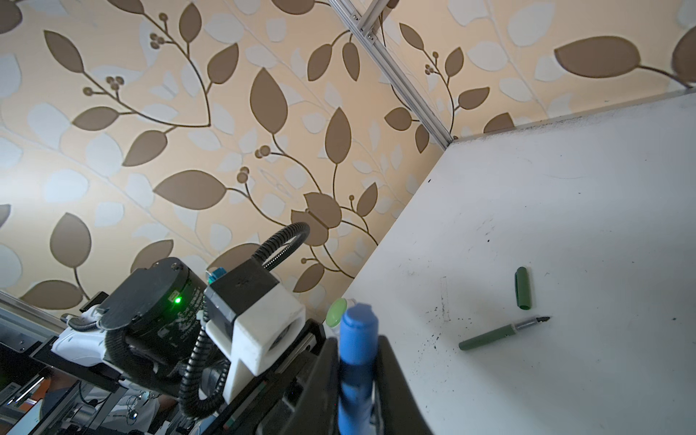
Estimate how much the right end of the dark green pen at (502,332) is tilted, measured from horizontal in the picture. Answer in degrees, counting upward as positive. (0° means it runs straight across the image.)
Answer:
20
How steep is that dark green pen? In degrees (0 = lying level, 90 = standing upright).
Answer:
1°.
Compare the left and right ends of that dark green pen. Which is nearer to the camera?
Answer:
Right.
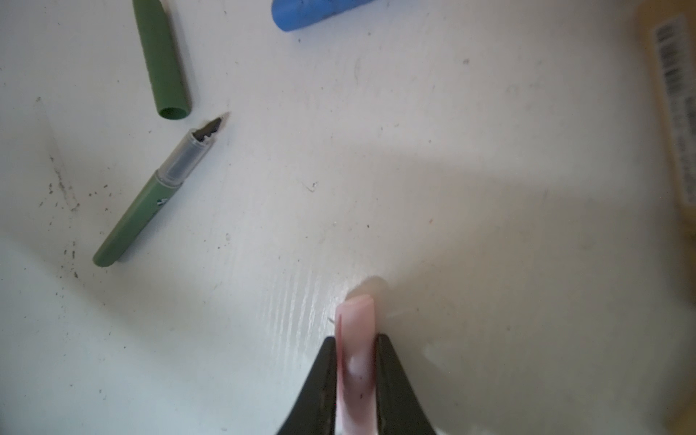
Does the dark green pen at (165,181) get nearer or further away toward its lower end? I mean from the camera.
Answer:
Further away.
